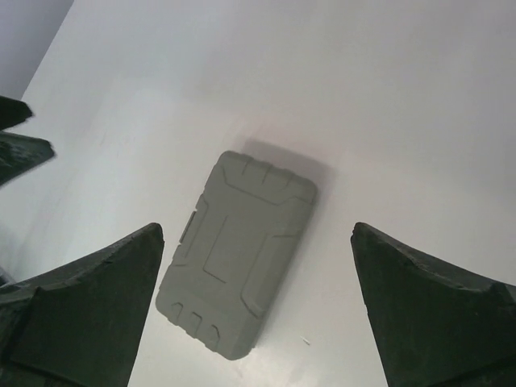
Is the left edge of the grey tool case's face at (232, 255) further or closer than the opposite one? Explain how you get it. Normal (right, down, forward): x=-0.34, y=-0.21, z=-0.92
Result: Further
